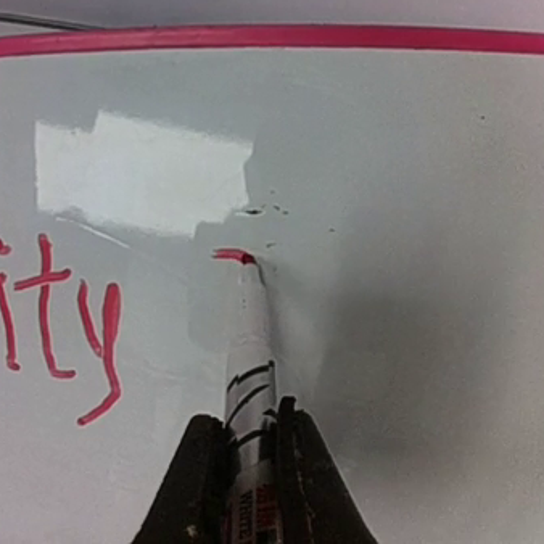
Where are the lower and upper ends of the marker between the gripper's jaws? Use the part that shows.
[252, 543] and [252, 250]
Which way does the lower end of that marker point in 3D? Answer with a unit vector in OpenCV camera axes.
[0.03, 0.45, -0.89]
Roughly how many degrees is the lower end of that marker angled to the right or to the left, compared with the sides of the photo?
0°
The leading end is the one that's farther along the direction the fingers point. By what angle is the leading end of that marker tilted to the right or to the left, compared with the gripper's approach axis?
To the right by 1°
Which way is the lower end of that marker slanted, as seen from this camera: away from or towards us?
Towards us
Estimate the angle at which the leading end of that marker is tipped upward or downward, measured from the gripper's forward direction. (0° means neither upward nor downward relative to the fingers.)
Downward by 11°
